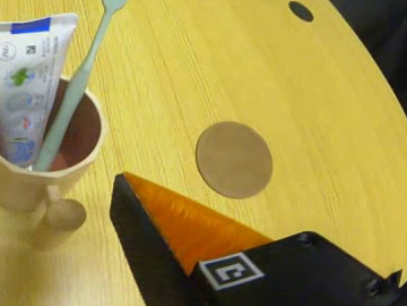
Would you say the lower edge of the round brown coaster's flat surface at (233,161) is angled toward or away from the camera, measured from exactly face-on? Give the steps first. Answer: Normal (right, down, forward): [0.49, -0.39, -0.78]
Result: Toward the camera
